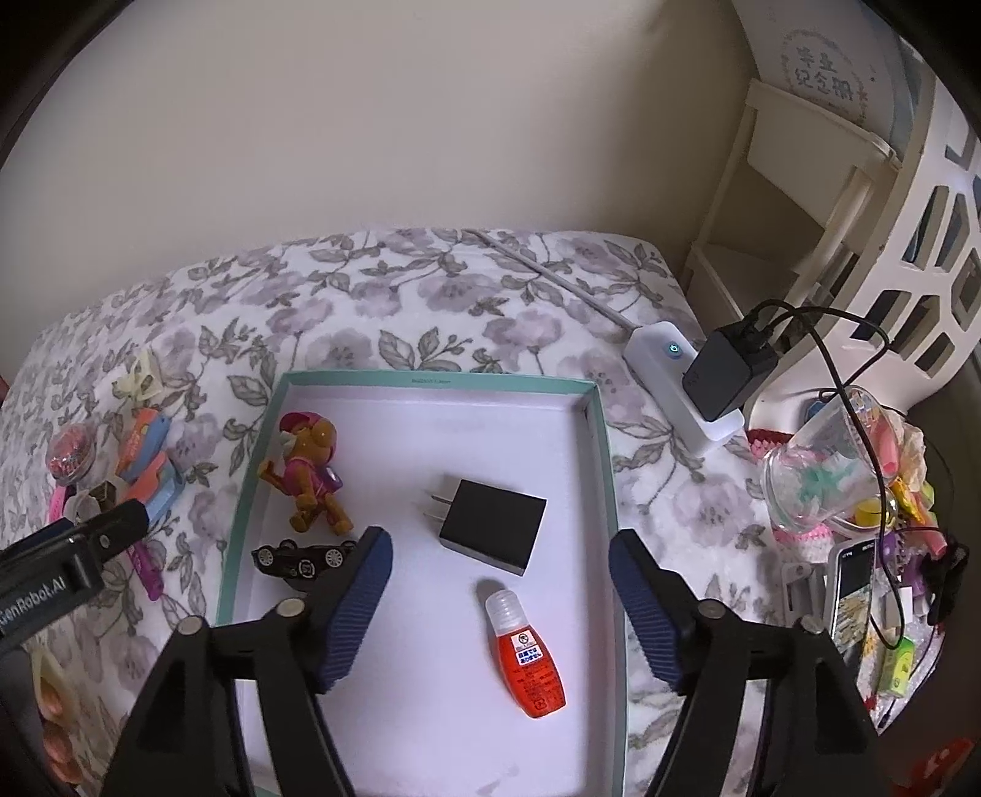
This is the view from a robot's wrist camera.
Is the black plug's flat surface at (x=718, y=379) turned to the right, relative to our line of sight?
No.
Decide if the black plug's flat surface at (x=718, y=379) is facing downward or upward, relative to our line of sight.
Down.
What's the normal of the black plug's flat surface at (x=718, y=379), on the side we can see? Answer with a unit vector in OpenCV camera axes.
(-0.91, 0.35, -0.23)
